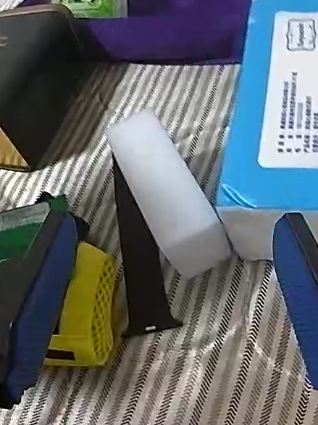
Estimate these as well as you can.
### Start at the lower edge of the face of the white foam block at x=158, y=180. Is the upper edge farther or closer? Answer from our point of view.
farther

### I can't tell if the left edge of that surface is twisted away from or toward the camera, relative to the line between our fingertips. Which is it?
away from the camera

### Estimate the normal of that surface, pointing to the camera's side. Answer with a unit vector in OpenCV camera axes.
x=-0.30, y=-0.40, z=-0.86

